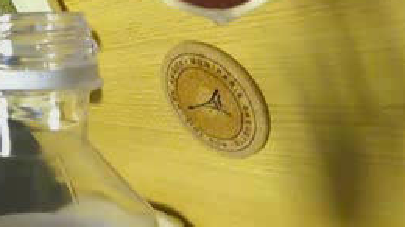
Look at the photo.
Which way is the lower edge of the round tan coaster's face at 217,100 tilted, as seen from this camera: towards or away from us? Away from us
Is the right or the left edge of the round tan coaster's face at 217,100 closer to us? The right edge
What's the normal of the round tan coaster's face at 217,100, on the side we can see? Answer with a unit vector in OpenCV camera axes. [-0.70, 0.43, -0.57]
